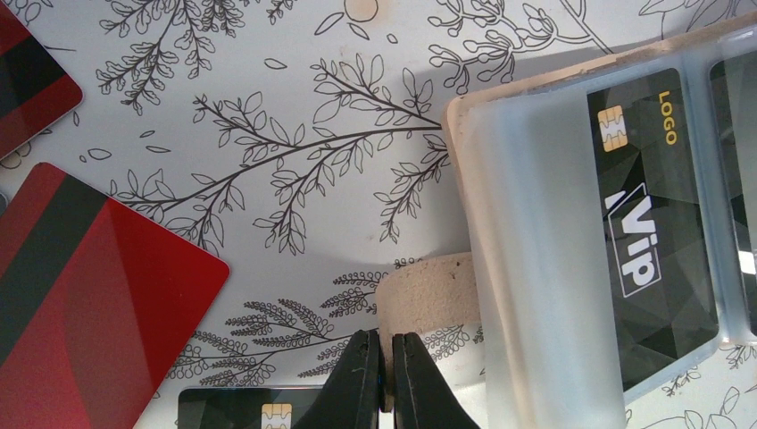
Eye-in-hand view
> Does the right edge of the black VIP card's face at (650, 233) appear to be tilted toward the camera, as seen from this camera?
no
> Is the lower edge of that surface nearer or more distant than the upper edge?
more distant
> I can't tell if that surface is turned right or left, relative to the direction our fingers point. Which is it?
right
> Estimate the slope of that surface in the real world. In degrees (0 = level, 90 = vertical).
8 degrees
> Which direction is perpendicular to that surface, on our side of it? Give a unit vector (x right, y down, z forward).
(0.29, 0.09, -0.95)
